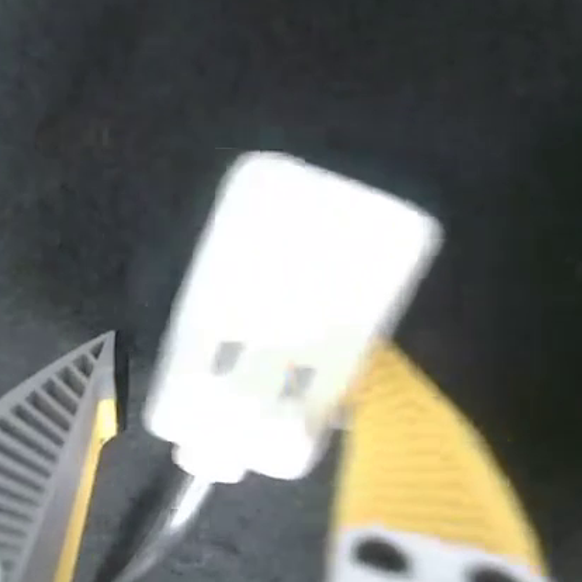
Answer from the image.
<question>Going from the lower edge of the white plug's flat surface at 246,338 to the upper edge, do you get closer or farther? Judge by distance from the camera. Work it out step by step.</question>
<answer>Normal (right, down, forward): [0.02, 0.38, -0.92]
Result: Closer</answer>
